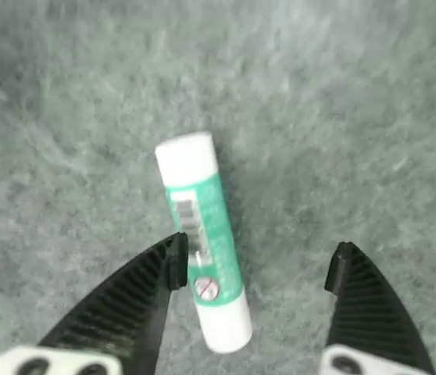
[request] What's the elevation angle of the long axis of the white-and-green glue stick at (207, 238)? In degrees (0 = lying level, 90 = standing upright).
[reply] 9°
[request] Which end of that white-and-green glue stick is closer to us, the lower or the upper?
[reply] the upper end
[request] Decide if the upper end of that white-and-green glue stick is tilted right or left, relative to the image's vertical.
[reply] left
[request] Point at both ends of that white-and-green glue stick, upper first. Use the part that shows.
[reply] (181, 136) and (235, 350)
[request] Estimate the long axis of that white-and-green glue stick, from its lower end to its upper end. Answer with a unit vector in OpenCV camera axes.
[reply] [-0.20, -0.90, -0.39]
